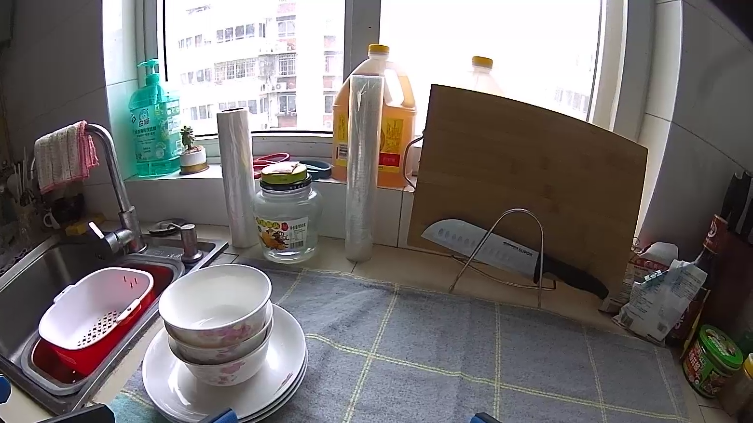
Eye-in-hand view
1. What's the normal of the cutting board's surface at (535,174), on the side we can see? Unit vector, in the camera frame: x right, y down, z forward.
x=-0.19, y=0.04, z=-0.98
